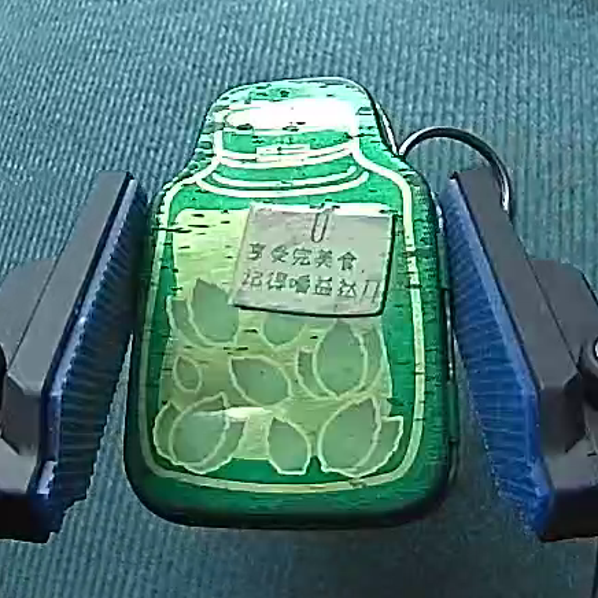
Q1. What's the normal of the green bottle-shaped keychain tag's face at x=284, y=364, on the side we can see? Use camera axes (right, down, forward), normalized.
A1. (-0.06, -0.20, -0.98)

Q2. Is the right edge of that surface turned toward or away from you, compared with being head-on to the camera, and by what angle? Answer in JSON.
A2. {"direction": "toward", "degrees": 4}

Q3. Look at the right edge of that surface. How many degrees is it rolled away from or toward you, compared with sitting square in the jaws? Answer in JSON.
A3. {"direction": "toward", "degrees": 4}

